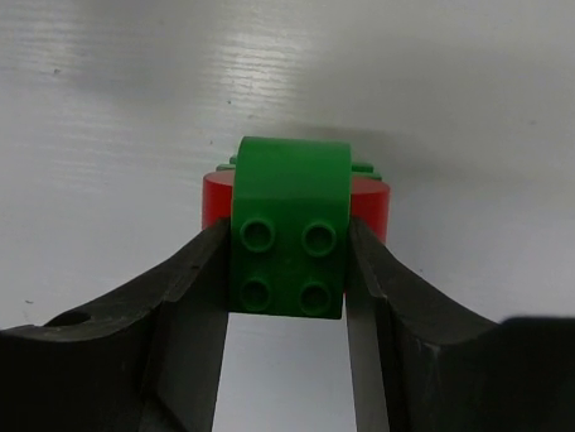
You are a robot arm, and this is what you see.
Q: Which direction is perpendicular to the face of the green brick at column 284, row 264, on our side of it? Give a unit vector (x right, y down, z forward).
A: x=-0.03, y=0.18, z=-0.98
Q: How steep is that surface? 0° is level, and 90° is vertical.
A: 5°
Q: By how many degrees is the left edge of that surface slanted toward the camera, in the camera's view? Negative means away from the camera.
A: -2
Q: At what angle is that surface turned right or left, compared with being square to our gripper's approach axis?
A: 1° right
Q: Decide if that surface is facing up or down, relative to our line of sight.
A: down
